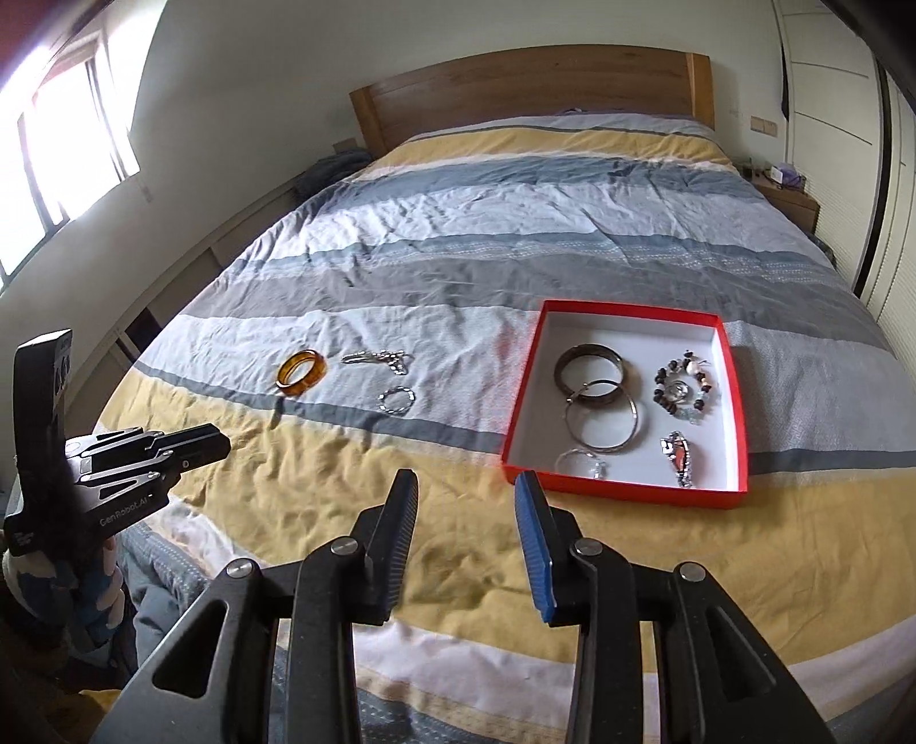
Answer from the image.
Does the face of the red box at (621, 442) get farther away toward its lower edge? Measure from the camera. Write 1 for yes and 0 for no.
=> 0
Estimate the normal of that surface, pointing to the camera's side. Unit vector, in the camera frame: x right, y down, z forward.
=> (-0.25, -0.64, -0.72)
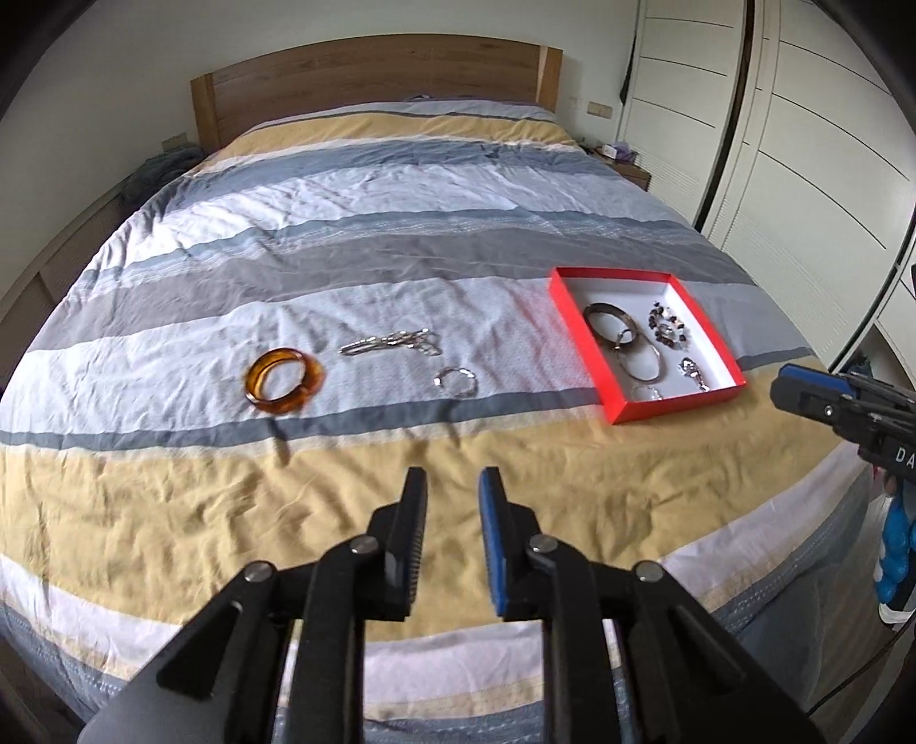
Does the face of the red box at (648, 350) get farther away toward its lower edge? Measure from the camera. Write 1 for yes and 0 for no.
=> 0
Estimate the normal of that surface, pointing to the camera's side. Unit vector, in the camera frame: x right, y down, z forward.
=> (0.05, -0.61, -0.79)
